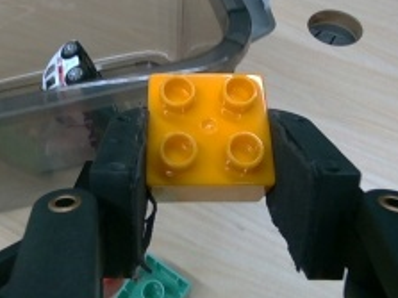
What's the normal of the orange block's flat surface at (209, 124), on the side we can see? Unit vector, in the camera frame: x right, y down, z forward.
x=0.03, y=-0.38, z=-0.92

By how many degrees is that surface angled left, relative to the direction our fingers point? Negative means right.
3

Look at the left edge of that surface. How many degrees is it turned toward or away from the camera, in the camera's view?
3° toward

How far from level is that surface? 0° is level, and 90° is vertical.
8°

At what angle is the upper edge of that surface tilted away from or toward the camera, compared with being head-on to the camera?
26° away

